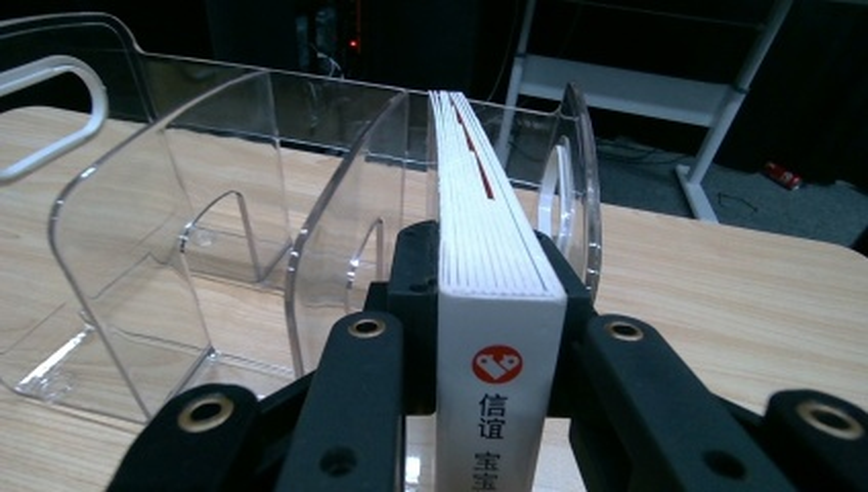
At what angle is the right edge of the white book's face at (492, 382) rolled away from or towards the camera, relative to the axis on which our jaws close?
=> 1° away.
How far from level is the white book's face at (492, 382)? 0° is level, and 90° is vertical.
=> 72°.
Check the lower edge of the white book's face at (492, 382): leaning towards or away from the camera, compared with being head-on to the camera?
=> Away.
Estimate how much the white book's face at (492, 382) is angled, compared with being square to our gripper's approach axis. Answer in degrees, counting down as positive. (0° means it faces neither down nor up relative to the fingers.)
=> 4
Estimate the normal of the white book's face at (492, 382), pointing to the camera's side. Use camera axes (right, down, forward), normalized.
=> (0.02, 0.37, -0.93)
